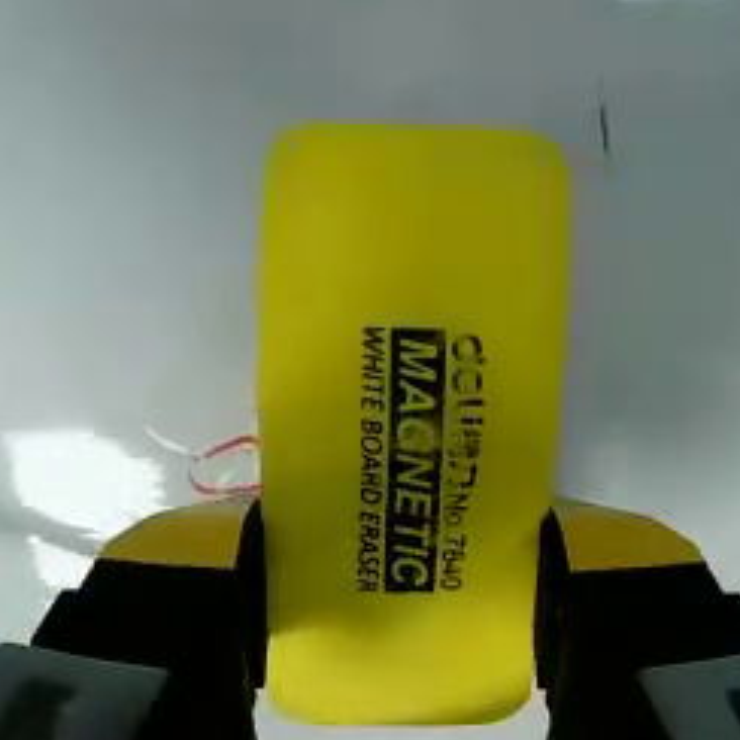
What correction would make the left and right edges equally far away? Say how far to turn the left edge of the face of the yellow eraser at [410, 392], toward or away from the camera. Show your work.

Normal (right, down, forward): (0.02, 0.16, -0.99)
Result: Turn it away from the camera by 5 degrees

